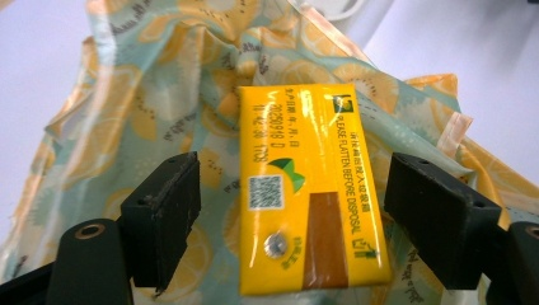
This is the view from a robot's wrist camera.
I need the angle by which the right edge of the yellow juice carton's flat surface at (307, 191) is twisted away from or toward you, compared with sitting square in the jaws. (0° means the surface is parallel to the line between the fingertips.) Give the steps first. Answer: Normal (right, down, forward): (0.02, -0.36, -0.93)
Line between the fingertips: (1.00, 0.00, 0.00)
Result: 1 degree away
